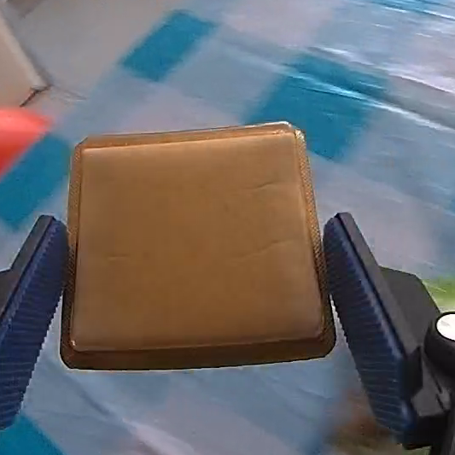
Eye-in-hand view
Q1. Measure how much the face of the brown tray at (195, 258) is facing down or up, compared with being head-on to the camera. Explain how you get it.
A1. Normal (right, down, forward): [0.02, -0.37, -0.93]
Result: 18° up

